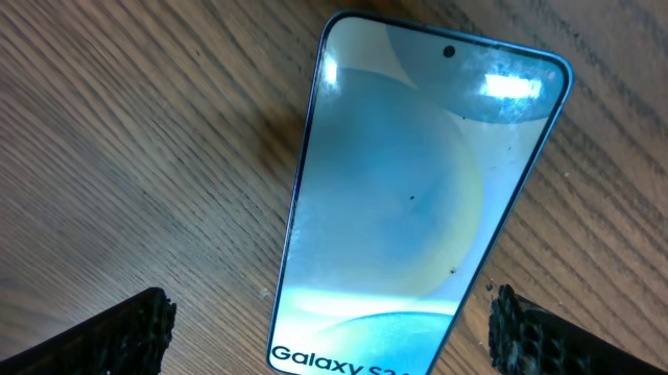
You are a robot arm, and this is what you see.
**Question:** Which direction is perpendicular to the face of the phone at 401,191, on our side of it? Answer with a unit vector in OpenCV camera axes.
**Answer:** [-0.08, 0.41, -0.91]

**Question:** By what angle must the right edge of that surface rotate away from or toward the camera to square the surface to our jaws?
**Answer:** turn it away from the camera by 4°

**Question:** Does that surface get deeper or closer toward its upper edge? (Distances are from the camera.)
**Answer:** closer

